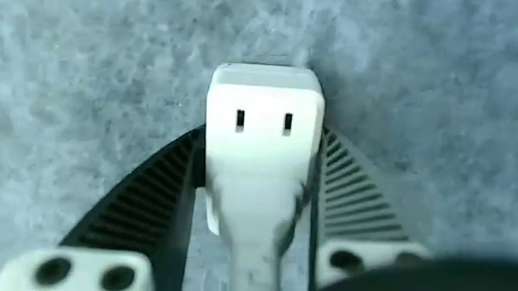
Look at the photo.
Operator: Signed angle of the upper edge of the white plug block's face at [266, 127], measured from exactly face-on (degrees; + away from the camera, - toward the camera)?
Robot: -25
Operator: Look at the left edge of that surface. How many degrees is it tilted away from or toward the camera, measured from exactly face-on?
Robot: toward the camera by 1°
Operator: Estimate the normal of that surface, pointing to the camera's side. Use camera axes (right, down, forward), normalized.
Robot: [0.01, 0.46, -0.89]
